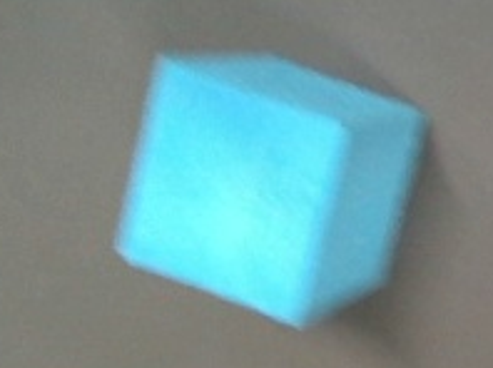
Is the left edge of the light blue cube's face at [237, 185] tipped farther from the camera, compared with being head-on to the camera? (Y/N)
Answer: Y
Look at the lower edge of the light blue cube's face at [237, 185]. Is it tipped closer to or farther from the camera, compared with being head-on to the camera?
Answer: farther
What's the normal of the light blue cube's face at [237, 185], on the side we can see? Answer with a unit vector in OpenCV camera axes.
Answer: x=-0.49, y=0.14, z=-0.86
